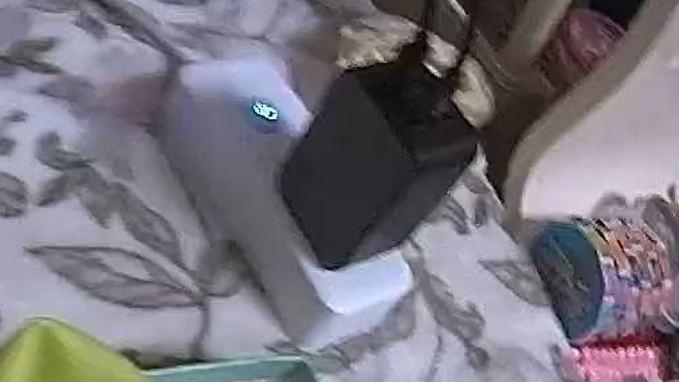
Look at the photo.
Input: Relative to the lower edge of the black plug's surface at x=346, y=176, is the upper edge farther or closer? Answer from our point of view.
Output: closer
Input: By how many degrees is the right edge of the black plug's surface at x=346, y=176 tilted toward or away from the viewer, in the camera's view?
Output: 46 deg toward the viewer
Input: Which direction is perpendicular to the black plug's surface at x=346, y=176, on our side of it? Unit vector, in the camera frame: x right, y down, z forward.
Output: (-0.70, 0.24, -0.67)
